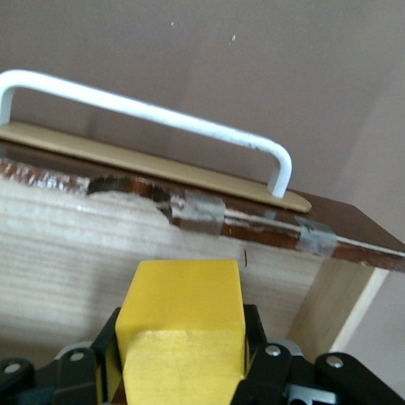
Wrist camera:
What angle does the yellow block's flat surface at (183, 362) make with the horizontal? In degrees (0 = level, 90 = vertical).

10 degrees.

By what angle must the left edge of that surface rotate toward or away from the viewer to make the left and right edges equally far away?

Turn it 5 degrees toward the viewer.

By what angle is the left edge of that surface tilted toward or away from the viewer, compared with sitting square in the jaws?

1 degree away from the viewer.

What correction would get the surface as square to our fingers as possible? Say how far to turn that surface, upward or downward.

Turn it 10 degrees upward.

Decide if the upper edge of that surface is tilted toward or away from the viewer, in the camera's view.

Toward the viewer.

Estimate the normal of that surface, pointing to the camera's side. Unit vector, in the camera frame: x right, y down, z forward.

x=-0.02, y=0.29, z=-0.96

